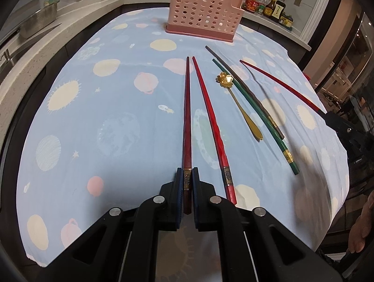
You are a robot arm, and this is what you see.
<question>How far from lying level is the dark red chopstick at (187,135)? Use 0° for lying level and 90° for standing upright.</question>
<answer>3 deg</answer>
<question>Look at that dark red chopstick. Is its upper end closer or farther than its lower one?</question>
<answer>Farther</answer>
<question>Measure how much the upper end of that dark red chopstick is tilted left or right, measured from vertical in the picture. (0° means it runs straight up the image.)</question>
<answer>0 deg</answer>
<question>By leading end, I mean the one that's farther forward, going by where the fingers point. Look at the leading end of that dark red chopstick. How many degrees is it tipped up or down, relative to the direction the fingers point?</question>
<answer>42 deg up</answer>
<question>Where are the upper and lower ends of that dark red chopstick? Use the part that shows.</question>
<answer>(187,56) and (187,214)</answer>
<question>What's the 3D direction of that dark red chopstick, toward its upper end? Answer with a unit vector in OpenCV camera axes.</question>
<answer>[0.00, -0.87, 0.50]</answer>
